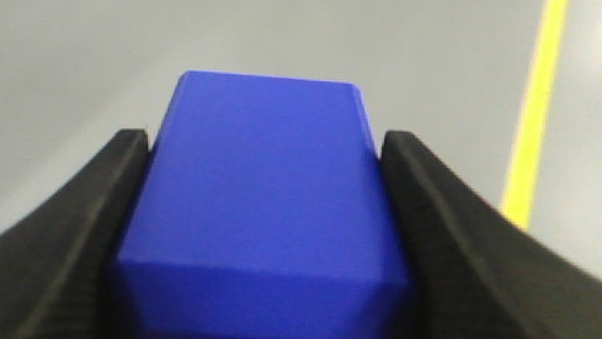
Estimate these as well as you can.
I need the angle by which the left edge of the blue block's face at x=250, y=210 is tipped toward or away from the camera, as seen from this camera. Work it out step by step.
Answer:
Normal (right, down, forward): x=0.04, y=-0.86, z=-0.50
Result: 1° toward the camera
